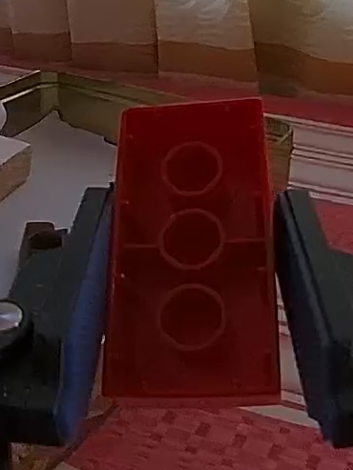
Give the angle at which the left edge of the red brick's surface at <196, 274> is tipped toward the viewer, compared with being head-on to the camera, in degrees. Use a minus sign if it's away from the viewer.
-7
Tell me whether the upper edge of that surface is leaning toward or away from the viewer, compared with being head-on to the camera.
away from the viewer
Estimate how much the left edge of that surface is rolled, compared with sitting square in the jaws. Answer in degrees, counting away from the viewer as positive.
7
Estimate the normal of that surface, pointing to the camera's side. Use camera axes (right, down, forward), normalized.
(-0.14, -0.27, -0.95)
